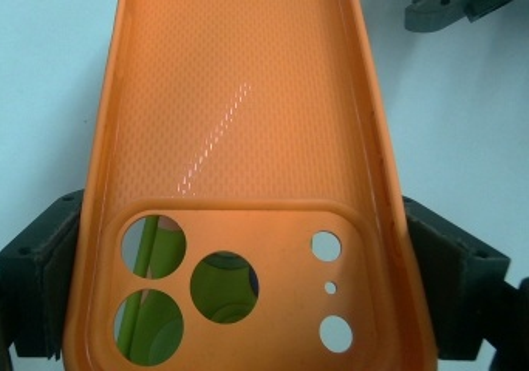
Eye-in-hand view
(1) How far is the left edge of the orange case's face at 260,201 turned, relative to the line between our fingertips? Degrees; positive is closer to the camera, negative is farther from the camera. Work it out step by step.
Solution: Normal (right, down, forward): x=0.15, y=-0.38, z=-0.91
Line between the fingertips: x=0.98, y=0.00, z=0.19
Result: -1
